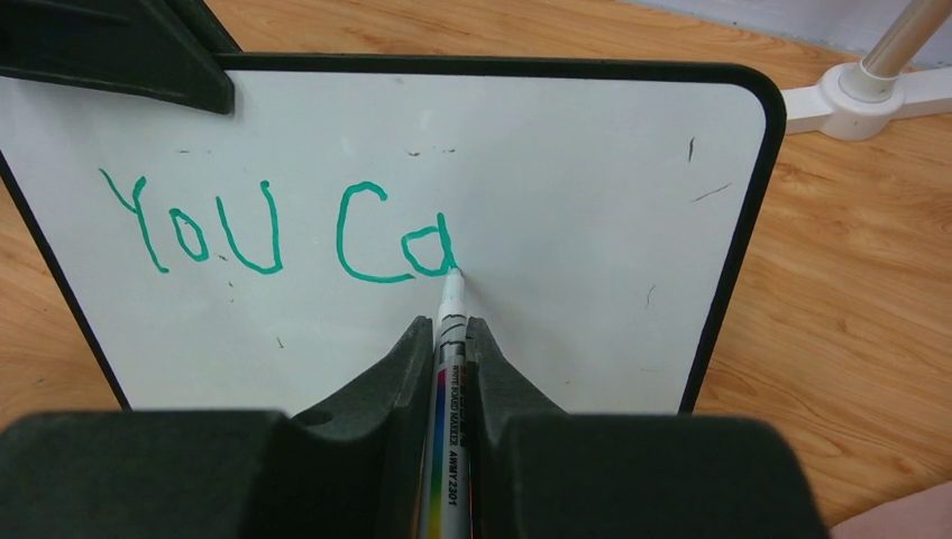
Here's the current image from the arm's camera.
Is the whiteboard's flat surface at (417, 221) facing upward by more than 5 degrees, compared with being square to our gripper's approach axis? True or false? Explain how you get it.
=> Normal (right, down, forward): [-0.14, 0.51, -0.85]
Fingers: [0.00, -0.77, 0.64]
Result: true
